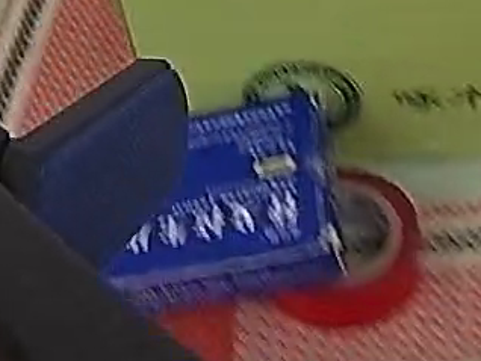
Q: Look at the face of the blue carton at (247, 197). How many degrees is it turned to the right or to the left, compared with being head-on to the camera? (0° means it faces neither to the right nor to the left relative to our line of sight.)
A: 22° left
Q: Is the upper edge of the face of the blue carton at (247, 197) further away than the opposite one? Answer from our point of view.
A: yep
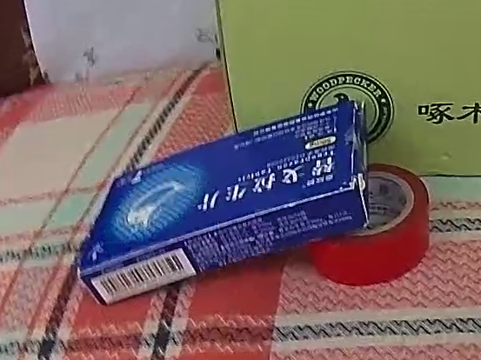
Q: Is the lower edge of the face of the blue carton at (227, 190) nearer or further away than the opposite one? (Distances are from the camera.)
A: nearer
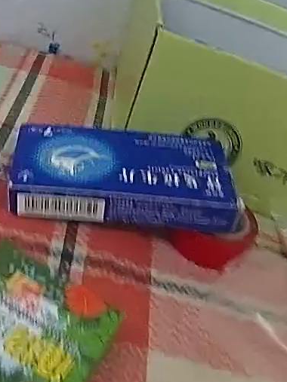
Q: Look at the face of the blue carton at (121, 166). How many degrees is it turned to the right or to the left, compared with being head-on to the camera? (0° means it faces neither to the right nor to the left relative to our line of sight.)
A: 10° right
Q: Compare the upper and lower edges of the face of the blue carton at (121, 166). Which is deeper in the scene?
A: upper
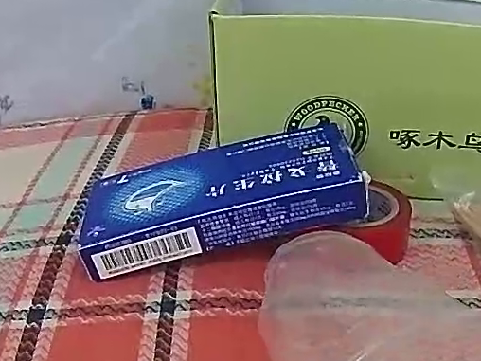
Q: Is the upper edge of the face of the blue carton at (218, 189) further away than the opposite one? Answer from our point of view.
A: yep
